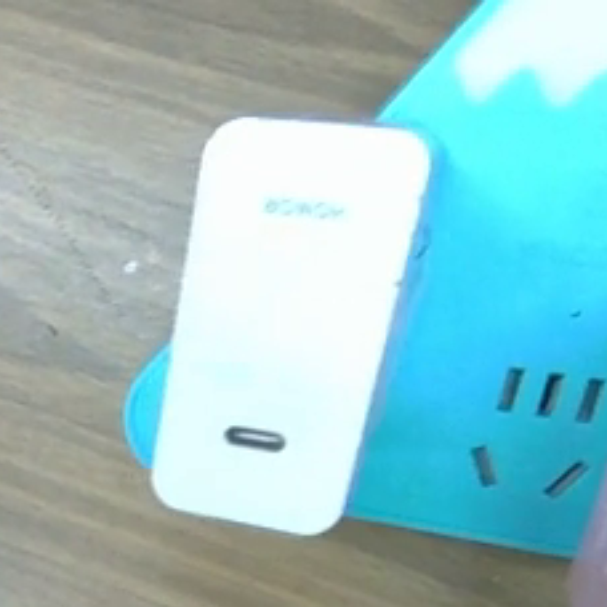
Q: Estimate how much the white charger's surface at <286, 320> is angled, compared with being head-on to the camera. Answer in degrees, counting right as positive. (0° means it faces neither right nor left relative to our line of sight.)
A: -8
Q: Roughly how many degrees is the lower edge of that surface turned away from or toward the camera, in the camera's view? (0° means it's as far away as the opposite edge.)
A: away by 8°
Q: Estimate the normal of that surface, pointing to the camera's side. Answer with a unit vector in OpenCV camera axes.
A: x=-0.12, y=0.12, z=-0.98
